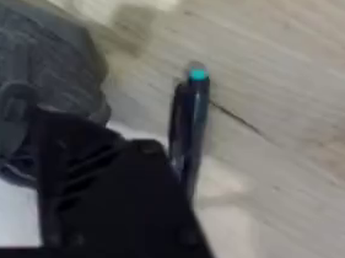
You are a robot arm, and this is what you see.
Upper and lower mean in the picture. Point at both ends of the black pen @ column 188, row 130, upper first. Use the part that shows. column 193, row 63 and column 182, row 198
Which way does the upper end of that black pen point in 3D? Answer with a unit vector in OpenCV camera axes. (0.06, -0.83, -0.55)
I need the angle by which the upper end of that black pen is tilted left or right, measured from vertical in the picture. 4° right.
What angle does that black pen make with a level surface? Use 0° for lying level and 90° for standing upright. 3°.
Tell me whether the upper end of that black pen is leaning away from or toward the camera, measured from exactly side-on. Toward.
